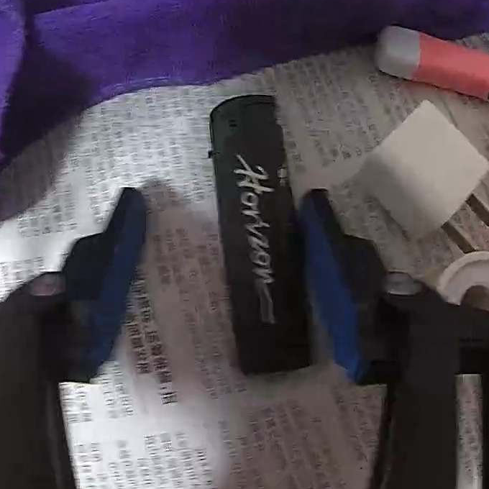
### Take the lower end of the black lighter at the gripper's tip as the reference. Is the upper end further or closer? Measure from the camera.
further

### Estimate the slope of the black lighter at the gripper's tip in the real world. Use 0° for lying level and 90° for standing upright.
1 degree

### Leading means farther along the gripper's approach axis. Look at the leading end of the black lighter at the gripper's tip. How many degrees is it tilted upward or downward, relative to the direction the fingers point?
upward by 45 degrees

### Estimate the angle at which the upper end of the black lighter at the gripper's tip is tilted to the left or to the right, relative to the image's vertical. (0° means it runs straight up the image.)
to the left by 9 degrees

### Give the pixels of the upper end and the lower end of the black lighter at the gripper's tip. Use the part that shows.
x=238, y=96 and x=281, y=372

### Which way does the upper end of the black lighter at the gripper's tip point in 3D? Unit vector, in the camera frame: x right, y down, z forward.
x=-0.14, y=-0.98, z=0.15

